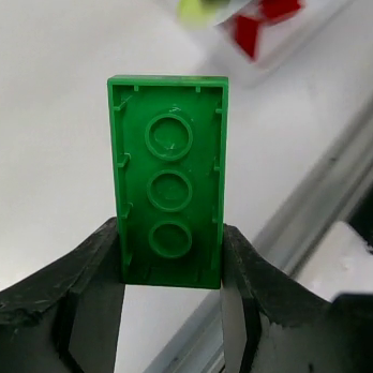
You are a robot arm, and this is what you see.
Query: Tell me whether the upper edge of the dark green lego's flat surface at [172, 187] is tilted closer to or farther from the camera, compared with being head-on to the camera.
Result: closer
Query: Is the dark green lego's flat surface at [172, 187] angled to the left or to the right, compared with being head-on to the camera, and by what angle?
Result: 6° left
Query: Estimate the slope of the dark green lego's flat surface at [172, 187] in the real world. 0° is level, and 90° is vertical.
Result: 43°
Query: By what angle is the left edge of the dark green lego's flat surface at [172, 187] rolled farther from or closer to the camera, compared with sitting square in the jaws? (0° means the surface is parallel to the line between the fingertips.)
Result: 3° farther
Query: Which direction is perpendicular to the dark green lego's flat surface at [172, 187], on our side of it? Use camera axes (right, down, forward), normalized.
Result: (-0.07, 0.38, -0.92)
